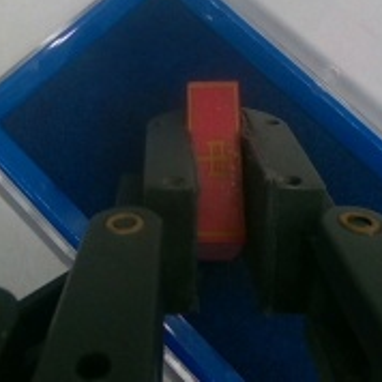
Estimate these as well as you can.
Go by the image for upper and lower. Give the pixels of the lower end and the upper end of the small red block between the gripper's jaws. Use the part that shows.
222,260 and 211,81

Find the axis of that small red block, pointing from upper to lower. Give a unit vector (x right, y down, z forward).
[0.04, 0.97, -0.24]

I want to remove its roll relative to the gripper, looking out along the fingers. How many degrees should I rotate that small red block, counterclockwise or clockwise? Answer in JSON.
{"turn": "clockwise", "degrees": 2}

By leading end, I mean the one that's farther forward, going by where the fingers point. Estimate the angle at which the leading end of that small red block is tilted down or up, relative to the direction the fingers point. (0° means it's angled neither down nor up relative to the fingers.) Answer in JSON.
{"direction": "up", "degrees": 50}

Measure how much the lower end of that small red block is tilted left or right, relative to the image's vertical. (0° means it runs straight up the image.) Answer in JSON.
{"direction": "right", "degrees": 4}

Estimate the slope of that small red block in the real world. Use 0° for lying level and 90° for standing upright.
4 degrees.

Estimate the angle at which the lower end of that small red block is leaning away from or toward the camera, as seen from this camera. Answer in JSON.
{"direction": "toward", "degrees": 17}

